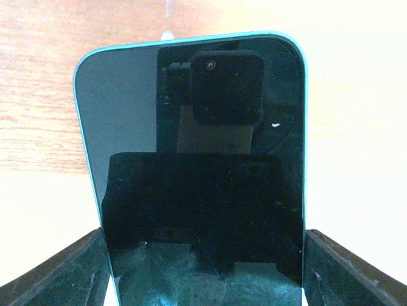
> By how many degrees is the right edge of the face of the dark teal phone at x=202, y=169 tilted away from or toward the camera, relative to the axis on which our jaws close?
2° toward the camera
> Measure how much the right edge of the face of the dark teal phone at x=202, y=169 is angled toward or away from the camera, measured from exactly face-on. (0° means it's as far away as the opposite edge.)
3° toward the camera
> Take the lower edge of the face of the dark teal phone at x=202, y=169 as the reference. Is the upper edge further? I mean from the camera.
no
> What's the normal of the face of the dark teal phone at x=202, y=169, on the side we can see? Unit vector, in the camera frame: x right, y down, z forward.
x=-0.04, y=0.22, z=-0.98
